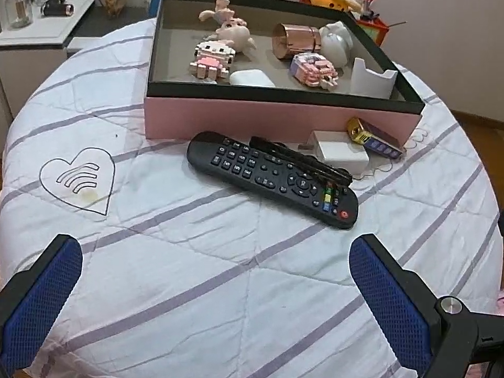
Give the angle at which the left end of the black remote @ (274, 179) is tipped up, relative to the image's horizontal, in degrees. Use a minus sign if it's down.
23

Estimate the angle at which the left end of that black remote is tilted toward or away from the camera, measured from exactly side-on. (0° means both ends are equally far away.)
3 degrees toward

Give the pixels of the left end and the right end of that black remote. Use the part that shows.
(190, 142) and (358, 214)

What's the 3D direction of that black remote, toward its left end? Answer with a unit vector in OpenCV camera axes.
x=-0.92, y=-0.40, z=0.00

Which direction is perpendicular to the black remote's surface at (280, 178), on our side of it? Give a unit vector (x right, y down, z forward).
x=0.26, y=-0.59, z=-0.76

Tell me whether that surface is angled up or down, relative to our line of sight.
up

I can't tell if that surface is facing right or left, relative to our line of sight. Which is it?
right

